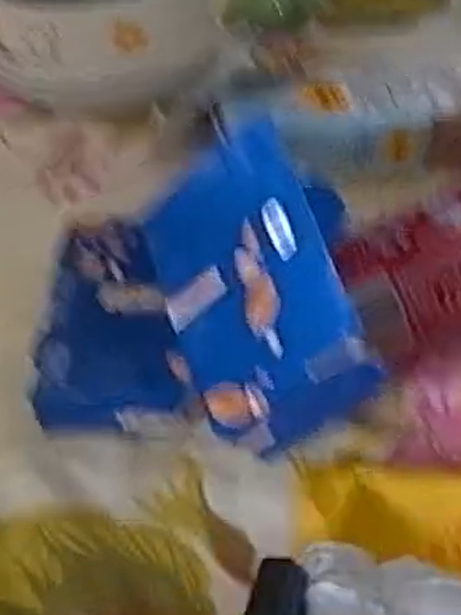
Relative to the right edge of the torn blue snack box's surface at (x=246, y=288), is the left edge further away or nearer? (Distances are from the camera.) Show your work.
Normal (right, down, forward): x=-0.70, y=-0.04, z=-0.72
Result: further away

